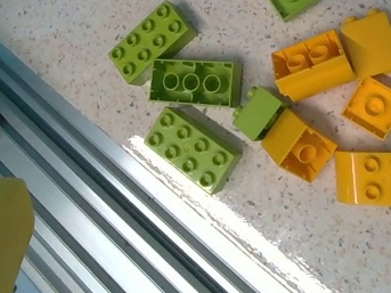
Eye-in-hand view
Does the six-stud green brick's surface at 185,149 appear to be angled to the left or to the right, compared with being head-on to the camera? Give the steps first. Normal (right, down, forward): [-0.39, 0.03, -0.92]
Result: left
